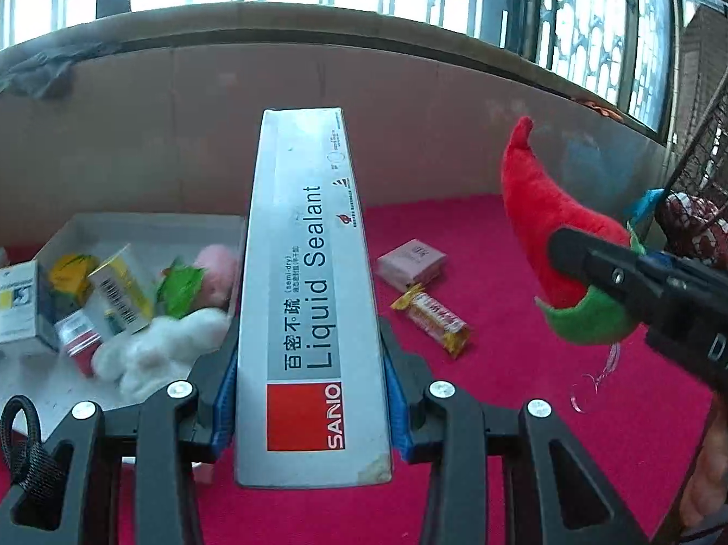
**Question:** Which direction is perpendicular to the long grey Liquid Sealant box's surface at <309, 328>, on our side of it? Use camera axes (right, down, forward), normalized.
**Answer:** (0.12, -0.51, -0.85)

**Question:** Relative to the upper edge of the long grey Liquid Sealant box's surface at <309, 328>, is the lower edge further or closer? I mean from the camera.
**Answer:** Closer.

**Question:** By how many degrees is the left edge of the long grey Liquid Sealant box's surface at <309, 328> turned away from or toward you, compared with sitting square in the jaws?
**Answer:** Away by 2 deg.

